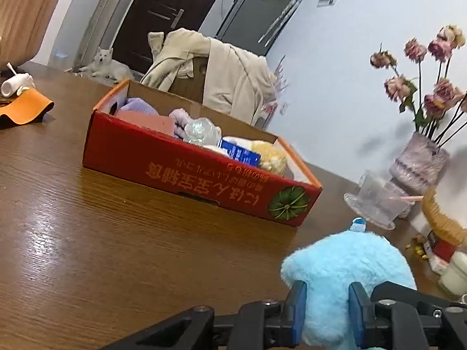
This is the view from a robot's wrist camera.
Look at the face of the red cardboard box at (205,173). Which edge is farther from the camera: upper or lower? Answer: Lower
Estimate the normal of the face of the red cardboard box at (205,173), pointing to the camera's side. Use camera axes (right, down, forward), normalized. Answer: x=0.13, y=0.48, z=-0.87
